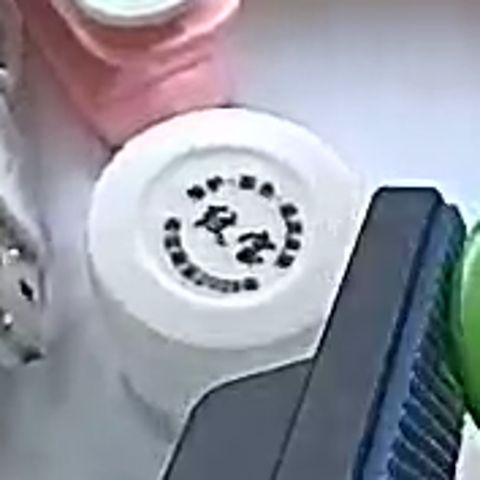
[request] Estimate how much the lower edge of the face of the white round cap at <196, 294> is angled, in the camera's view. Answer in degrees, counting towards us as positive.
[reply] 28
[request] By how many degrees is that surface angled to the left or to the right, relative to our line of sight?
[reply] left by 5 deg
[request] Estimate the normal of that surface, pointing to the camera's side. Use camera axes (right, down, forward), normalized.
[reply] (-0.06, -0.49, -0.87)
